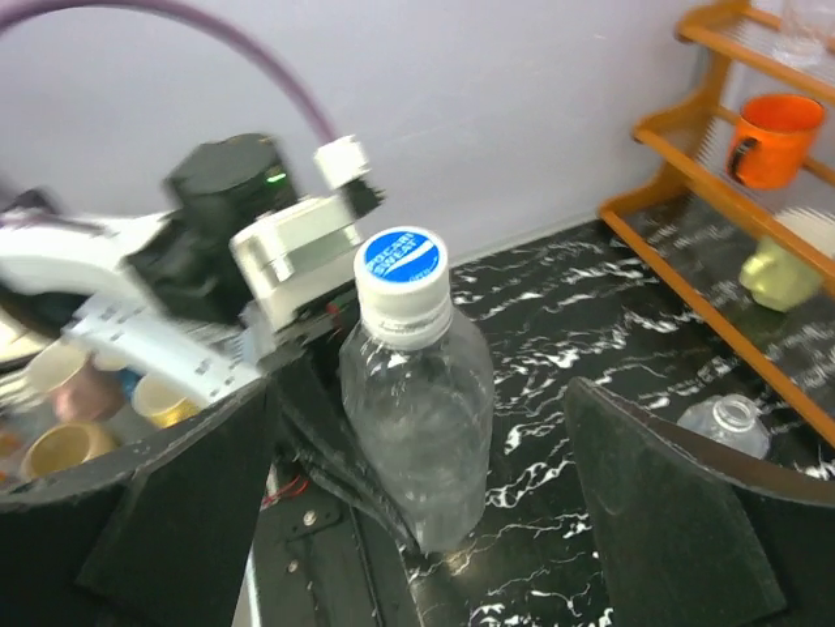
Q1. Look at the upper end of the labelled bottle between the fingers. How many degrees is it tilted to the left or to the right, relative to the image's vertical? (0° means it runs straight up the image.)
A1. To the left by 10 degrees

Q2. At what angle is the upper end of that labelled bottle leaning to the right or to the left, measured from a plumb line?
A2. To the right by 3 degrees

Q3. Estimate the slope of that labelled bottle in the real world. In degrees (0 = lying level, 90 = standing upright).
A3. 81 degrees

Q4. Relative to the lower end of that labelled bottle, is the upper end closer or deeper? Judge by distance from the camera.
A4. Closer

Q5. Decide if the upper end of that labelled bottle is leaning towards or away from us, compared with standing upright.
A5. Away from us

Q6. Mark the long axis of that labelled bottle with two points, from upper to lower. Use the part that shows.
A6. (x=390, y=229) and (x=448, y=550)

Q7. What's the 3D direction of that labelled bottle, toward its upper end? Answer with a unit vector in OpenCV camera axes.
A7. [-0.12, -0.75, -0.65]

